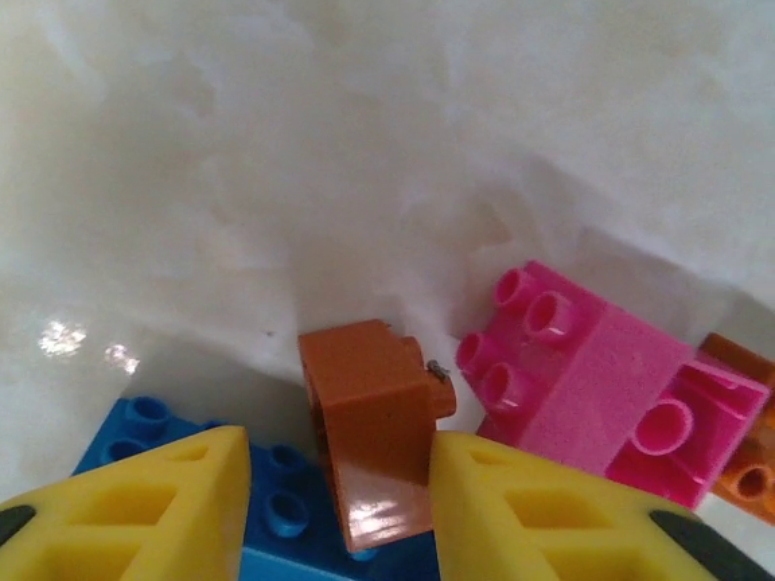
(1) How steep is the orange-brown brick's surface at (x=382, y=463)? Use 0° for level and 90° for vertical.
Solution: 7 deg.
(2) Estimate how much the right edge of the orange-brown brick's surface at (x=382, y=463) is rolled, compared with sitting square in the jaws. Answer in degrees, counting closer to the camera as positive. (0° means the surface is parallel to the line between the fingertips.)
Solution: -8
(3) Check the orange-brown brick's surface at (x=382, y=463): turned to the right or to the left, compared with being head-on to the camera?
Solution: Right.
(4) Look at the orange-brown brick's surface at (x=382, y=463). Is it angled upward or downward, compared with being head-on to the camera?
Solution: Down.
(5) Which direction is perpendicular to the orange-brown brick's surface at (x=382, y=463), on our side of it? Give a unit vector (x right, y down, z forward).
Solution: [0.22, 0.18, -0.96]
